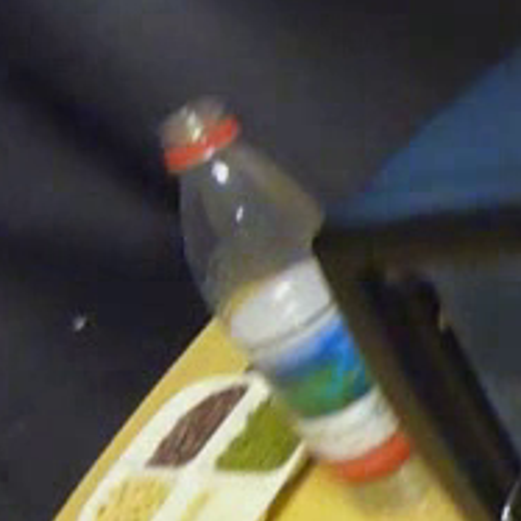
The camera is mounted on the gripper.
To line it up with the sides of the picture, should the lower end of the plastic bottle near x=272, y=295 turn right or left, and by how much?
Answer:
turn it 27° left
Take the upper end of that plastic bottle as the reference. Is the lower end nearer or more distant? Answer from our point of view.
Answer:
more distant
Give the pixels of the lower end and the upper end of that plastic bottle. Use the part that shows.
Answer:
x=378, y=480 and x=189, y=104
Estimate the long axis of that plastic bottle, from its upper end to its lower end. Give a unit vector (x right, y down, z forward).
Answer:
[0.42, 0.88, 0.21]
